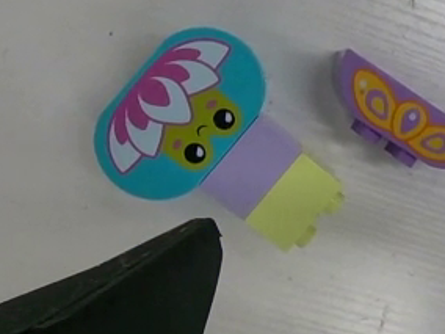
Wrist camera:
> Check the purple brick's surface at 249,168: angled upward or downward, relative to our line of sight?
Downward.
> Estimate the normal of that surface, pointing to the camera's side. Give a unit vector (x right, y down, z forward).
x=-0.09, y=0.15, z=-0.98
